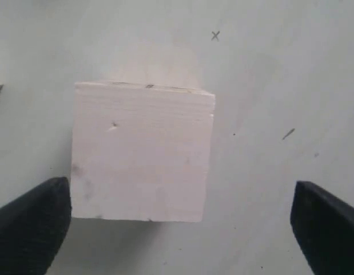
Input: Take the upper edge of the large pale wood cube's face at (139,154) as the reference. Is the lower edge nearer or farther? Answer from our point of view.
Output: farther
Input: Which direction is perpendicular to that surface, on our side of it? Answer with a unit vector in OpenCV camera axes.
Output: x=0.03, y=0.19, z=-0.98
